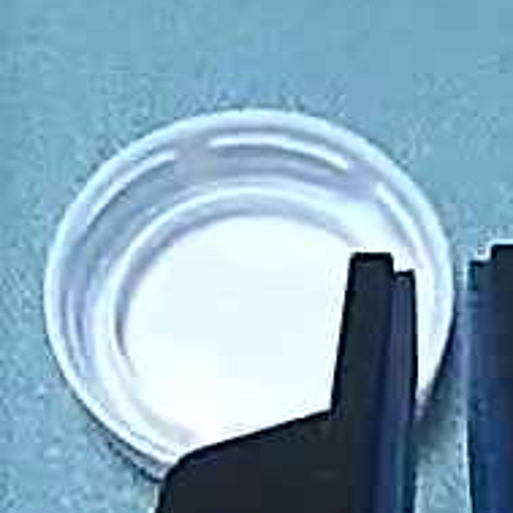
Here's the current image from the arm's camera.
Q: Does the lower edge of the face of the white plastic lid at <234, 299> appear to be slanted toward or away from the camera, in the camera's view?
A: toward the camera
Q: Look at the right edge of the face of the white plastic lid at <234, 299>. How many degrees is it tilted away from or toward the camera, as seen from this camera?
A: 4° toward the camera
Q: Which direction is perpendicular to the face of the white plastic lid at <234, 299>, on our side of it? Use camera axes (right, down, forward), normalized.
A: [-0.05, -0.39, -0.92]
